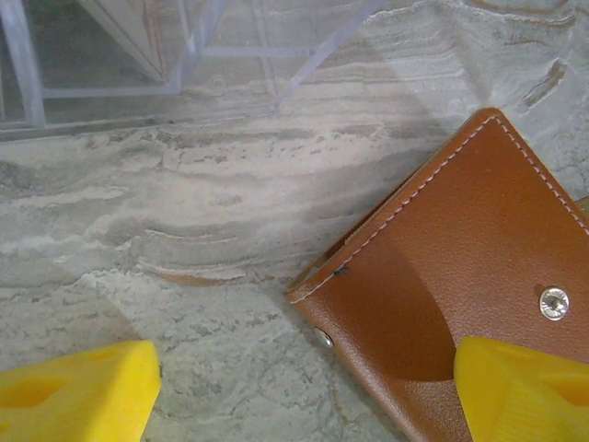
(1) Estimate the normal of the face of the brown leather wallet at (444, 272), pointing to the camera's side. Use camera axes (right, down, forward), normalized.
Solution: (0.11, -0.03, -0.99)
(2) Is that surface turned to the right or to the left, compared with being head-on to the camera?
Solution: to the right
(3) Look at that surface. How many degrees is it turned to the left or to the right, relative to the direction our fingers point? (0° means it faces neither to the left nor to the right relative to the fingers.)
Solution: to the right by 9 degrees
